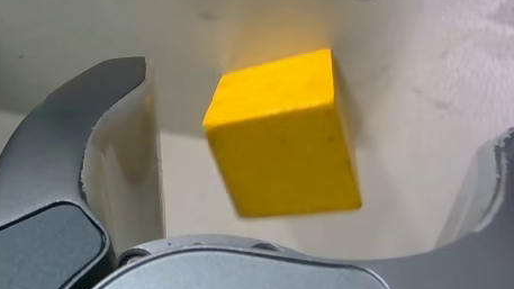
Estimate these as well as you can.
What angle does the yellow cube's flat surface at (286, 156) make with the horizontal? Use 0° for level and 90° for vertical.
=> 2°
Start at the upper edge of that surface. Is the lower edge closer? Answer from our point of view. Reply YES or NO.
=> NO
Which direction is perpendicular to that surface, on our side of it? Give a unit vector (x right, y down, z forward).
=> x=-0.13, y=0.54, z=-0.83
